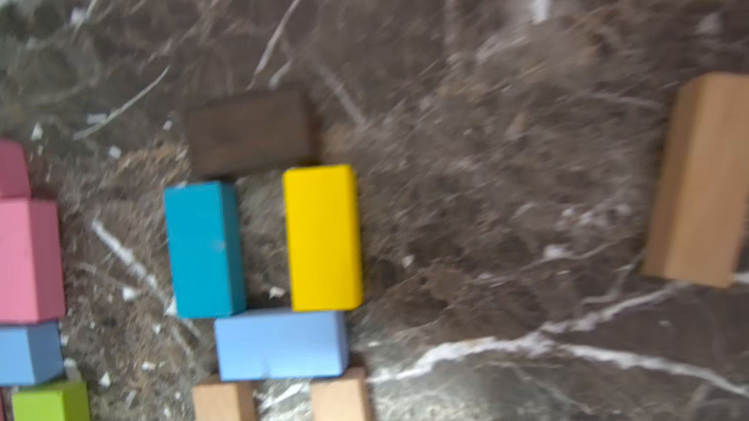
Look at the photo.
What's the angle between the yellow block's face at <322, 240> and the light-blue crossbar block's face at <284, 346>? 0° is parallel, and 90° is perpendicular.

1°.

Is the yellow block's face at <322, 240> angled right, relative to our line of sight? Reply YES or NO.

NO

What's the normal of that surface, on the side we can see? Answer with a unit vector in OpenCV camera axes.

x=-0.16, y=-0.06, z=-0.99

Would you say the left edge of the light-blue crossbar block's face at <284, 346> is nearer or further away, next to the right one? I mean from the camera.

Further away.

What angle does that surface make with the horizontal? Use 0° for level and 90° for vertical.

2°.

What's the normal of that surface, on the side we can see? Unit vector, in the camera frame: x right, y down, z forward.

x=-0.18, y=-0.04, z=-0.98

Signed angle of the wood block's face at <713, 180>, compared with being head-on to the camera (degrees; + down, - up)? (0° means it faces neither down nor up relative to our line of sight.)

-8

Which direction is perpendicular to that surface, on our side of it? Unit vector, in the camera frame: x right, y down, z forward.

x=-0.12, y=-0.08, z=-0.99

